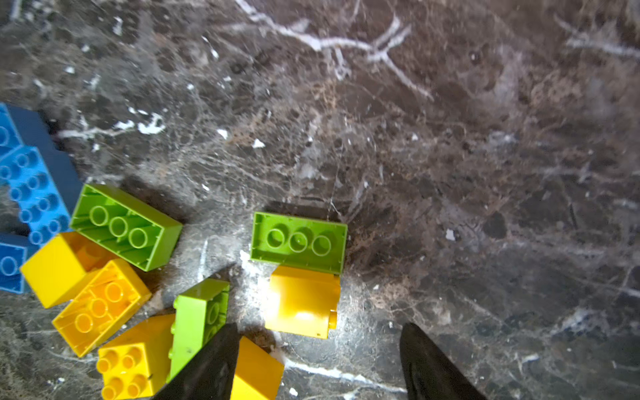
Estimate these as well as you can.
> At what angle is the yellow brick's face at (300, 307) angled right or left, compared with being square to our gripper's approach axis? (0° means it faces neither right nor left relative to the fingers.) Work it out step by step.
Normal (right, down, forward): [-0.06, -0.05, -1.00]
Fingers: [-0.02, -0.43, 0.90]
Result: Left by 5°
